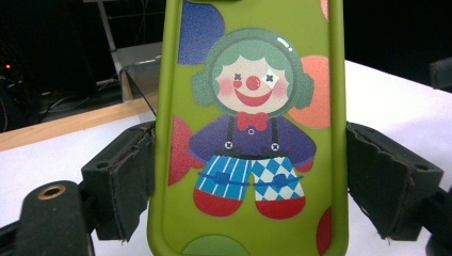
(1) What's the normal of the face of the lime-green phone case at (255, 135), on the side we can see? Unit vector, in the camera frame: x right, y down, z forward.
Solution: (-0.01, -0.13, -0.99)
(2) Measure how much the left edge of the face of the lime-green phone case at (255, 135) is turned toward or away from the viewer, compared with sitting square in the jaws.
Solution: 0°
